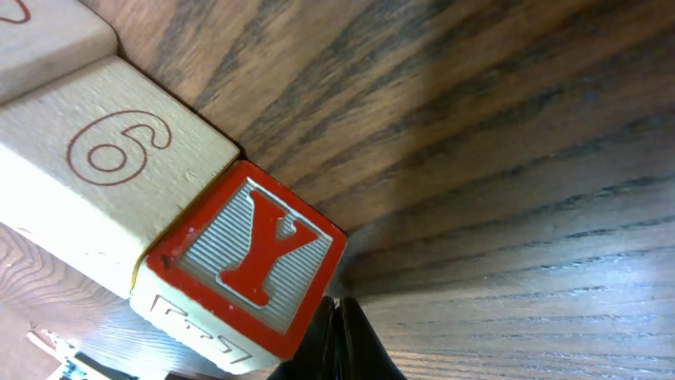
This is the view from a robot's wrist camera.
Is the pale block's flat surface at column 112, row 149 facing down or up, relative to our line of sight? up
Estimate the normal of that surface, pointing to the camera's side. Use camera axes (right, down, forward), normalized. x=0.52, y=-0.44, z=-0.73
